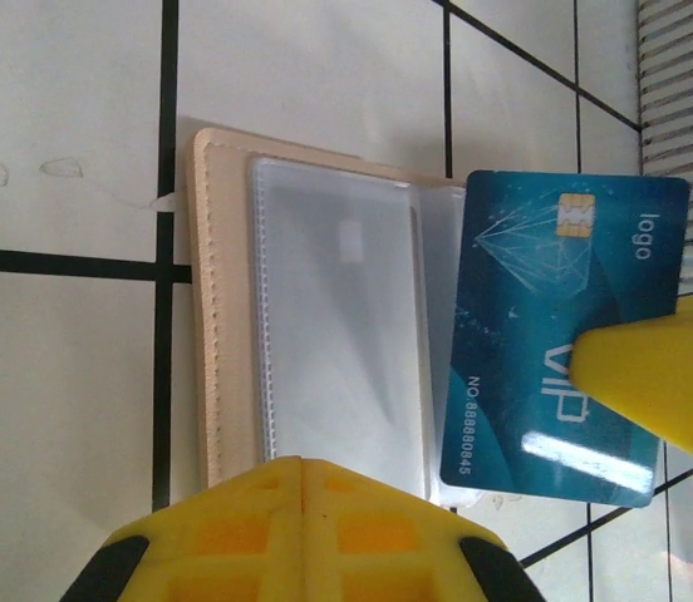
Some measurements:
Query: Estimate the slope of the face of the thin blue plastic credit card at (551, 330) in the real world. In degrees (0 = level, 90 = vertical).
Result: 50°
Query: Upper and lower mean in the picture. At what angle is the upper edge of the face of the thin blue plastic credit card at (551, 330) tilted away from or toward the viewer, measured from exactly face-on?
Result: 4° toward the viewer
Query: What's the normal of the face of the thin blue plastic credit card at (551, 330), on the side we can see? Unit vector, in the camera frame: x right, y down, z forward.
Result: (-0.12, 0.02, -0.99)
